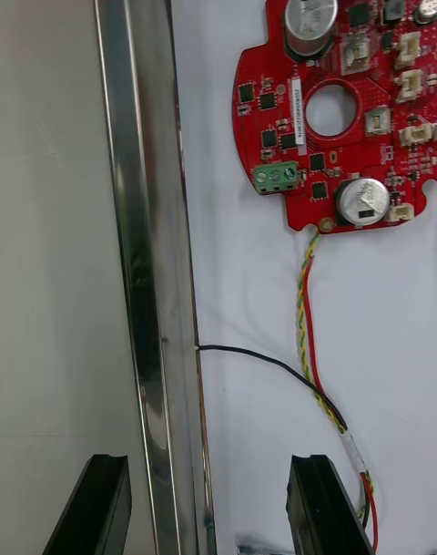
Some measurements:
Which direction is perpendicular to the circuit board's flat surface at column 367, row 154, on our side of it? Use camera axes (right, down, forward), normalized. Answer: (-0.21, 0.25, -0.95)
